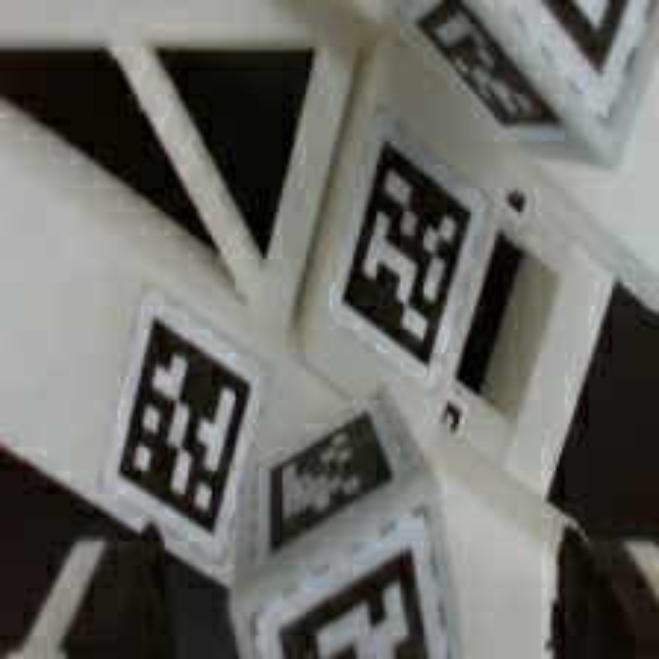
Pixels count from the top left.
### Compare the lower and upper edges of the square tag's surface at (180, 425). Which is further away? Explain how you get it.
Normal (right, down, forward): (0.11, 0.23, -0.97)
Result: The lower edge

